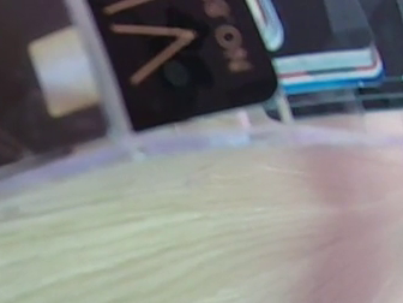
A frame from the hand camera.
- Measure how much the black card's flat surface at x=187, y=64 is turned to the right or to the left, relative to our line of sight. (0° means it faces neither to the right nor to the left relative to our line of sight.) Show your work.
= Normal (right, down, forward): [-0.17, -0.06, -0.98]
Result: to the left by 11°
